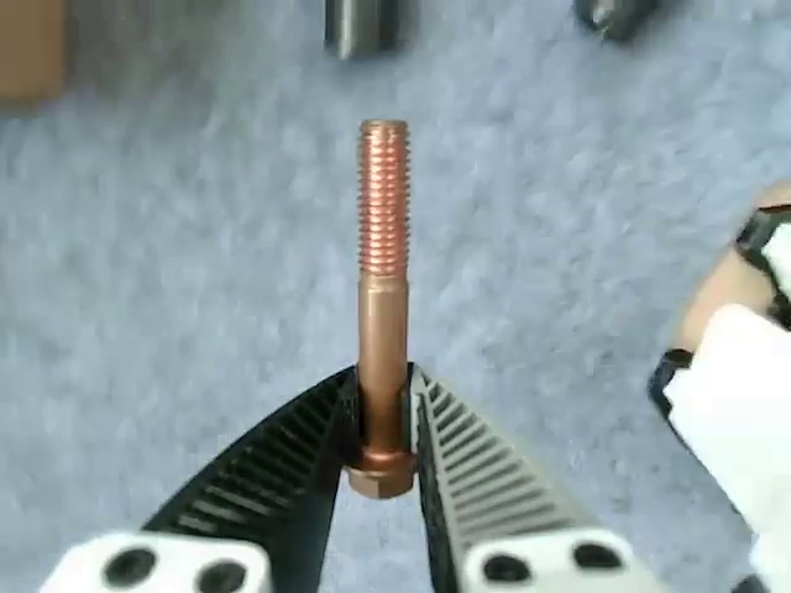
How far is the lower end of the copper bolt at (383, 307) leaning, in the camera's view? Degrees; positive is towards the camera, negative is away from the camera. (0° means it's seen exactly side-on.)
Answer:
-16
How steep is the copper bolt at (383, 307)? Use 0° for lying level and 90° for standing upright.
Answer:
10 deg
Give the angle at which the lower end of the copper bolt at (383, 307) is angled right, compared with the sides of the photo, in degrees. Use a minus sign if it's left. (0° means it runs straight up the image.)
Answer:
0
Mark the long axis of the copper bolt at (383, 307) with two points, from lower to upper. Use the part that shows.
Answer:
(381, 497) and (384, 120)
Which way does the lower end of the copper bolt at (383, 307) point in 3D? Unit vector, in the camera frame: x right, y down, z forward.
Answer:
(-0.01, 0.97, 0.23)
